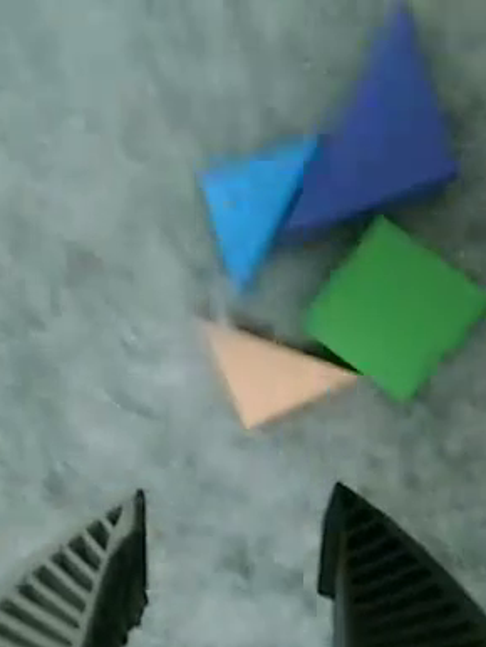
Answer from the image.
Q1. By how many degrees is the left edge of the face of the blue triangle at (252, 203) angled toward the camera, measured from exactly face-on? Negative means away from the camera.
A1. -5

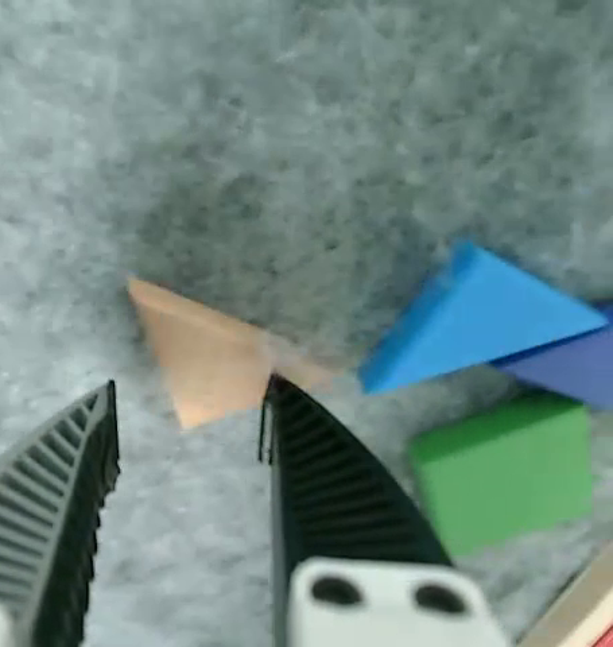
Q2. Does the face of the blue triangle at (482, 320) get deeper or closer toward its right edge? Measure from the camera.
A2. Deeper

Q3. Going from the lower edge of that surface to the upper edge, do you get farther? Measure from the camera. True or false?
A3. False

